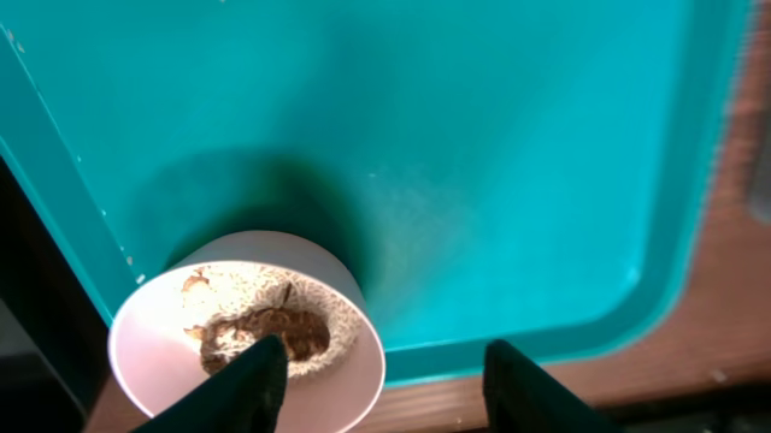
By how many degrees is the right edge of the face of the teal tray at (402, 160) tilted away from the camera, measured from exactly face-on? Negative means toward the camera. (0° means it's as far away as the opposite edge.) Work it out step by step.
Normal (right, down, forward): x=0.04, y=0.46, z=-0.88
Result: 5

